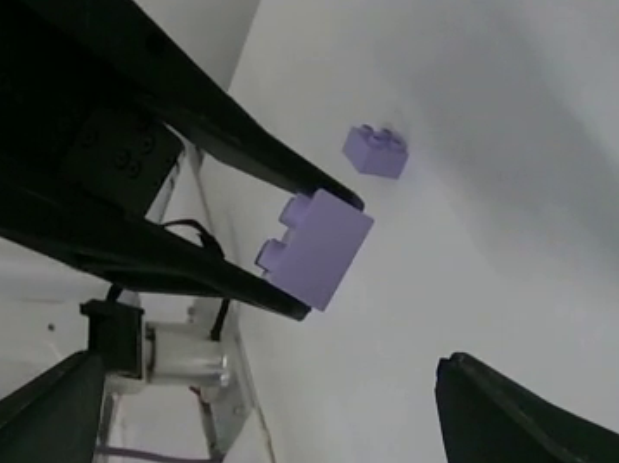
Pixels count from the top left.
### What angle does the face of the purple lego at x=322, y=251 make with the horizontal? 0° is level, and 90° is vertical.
72°

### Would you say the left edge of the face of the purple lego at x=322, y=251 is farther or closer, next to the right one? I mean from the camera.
closer

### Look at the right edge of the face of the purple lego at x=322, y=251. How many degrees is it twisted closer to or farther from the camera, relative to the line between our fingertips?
farther by 6°

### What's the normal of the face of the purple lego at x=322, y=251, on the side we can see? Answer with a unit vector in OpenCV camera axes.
x=0.16, y=0.00, z=-0.99

